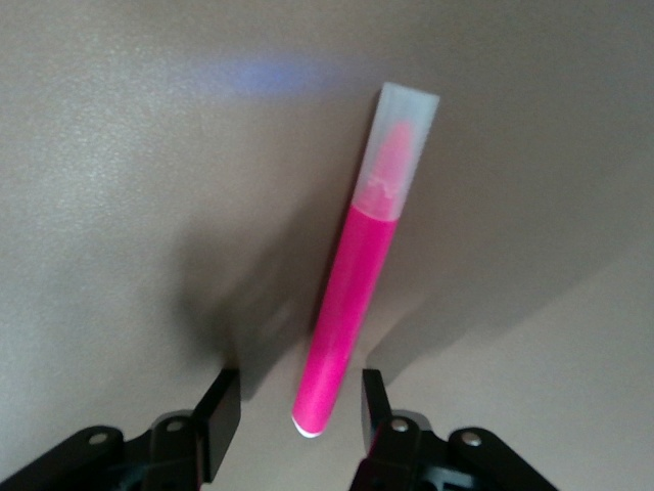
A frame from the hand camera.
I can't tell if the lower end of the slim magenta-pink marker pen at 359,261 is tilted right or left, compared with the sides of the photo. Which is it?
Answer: left
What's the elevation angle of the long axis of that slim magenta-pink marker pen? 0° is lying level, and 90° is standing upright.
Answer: 2°
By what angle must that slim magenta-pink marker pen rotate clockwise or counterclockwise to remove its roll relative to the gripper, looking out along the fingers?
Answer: turn it counterclockwise by 16°
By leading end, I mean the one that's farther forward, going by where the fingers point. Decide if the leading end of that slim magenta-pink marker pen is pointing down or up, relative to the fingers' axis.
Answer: down
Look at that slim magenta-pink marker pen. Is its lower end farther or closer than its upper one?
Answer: farther
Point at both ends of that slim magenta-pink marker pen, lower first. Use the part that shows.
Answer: 301,434 and 415,90
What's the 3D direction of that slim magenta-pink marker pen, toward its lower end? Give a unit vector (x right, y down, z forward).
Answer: x=-0.26, y=0.89, z=0.39
